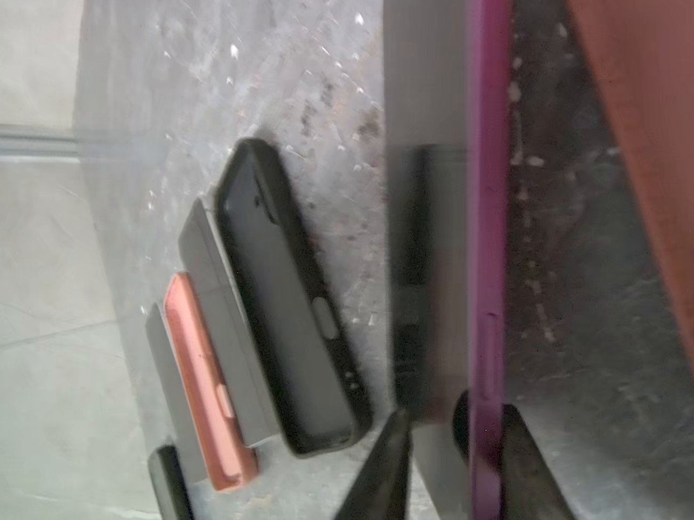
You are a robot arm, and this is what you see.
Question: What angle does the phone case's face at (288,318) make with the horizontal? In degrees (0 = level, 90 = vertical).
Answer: 1 degree

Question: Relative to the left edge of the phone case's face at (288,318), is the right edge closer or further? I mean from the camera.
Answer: closer

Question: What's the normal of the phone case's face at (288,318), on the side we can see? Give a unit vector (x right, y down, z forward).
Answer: x=-0.79, y=0.16, z=-0.59

